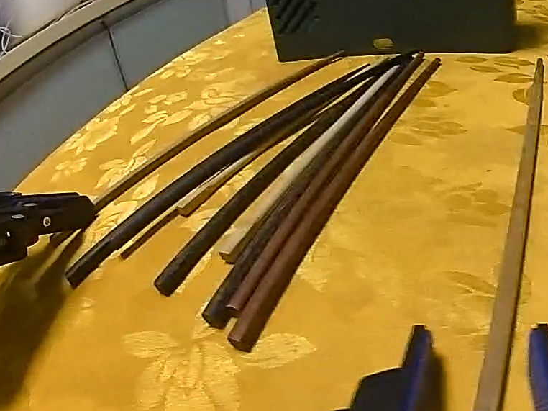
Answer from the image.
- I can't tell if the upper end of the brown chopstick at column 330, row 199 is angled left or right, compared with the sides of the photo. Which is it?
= Right
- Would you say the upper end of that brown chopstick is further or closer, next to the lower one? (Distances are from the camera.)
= Further
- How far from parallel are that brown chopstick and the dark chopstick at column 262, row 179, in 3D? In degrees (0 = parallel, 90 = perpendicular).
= 5°
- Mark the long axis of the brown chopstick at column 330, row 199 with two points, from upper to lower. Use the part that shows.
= column 438, row 58 and column 235, row 347
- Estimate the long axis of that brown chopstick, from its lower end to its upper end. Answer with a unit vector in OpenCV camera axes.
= x=0.51, y=-0.61, z=0.61
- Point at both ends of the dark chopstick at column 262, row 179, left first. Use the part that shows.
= column 159, row 291 and column 377, row 78
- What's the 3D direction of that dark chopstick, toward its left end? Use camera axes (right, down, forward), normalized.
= x=-0.58, y=0.60, z=-0.55
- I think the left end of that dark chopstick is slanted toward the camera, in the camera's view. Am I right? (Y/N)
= Y
